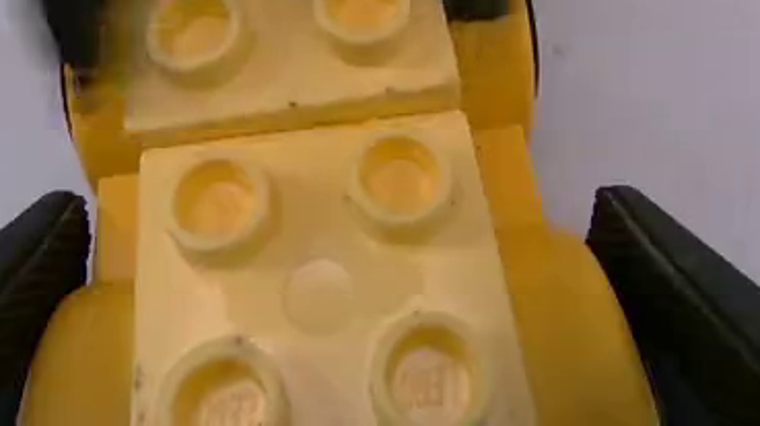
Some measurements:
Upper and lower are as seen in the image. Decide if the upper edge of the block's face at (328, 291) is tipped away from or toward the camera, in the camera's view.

Away from the camera.

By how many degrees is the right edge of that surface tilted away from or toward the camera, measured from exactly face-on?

Toward the camera by 3 degrees.

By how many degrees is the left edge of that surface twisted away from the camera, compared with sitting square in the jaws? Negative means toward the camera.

1

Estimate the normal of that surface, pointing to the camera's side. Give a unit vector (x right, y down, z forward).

(0.00, -0.30, -0.95)

